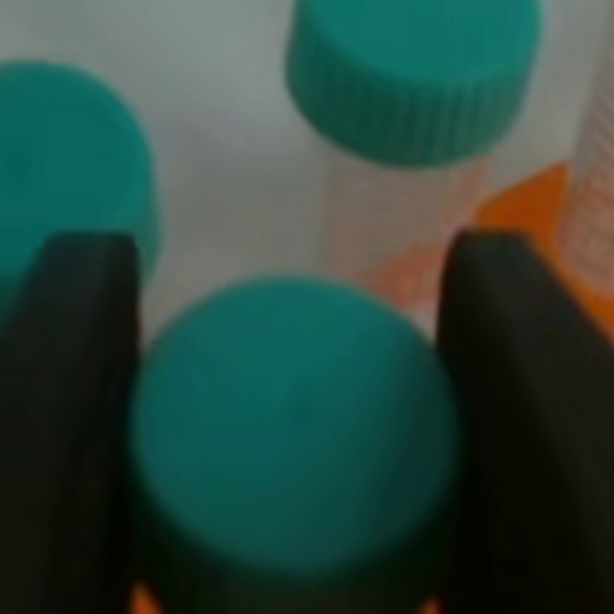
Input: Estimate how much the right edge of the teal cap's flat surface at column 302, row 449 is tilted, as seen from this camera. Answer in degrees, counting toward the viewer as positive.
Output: -5
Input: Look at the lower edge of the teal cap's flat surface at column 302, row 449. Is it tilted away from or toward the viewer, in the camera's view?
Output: toward
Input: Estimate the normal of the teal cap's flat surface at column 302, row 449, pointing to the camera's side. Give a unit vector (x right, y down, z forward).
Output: (0.07, -0.67, -0.74)
